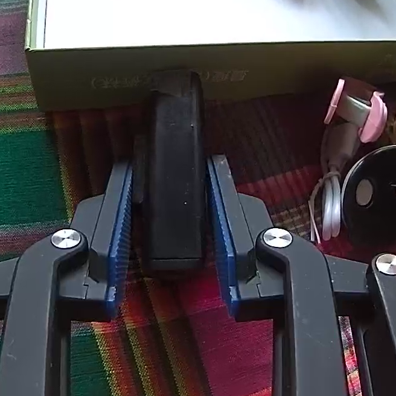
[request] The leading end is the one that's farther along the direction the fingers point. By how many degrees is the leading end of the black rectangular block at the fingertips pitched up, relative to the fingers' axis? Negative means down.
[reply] 37
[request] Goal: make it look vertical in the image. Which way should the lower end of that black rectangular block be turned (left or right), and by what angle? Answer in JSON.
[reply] {"turn": "right", "degrees": 1}
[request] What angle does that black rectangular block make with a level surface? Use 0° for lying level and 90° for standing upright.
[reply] 1°
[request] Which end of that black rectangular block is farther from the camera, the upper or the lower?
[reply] upper
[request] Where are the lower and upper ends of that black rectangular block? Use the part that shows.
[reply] <173, 277> and <176, 71>
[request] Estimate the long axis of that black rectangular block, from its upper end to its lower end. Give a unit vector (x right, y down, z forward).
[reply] (0.02, 0.95, -0.31)
